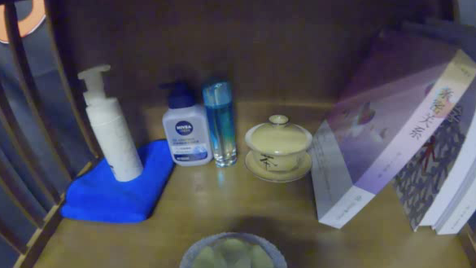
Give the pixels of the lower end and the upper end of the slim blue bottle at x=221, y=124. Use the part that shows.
x=226, y=167 and x=215, y=82
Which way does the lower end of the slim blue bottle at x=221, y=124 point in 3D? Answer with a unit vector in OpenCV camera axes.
x=0.07, y=0.87, z=0.50
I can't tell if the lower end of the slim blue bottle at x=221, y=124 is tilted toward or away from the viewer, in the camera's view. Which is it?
Away.
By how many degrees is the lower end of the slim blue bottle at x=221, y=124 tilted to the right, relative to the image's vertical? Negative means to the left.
8
